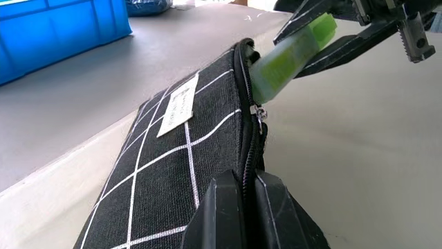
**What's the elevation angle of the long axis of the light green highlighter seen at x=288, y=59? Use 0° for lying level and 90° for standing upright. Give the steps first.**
Ends: right x=334, y=19; left x=249, y=94
Axis, left to right (right, down, forward): [0.66, -0.60, 0.45]
Up: [-0.01, -0.84, -0.55]
Result: 14 degrees

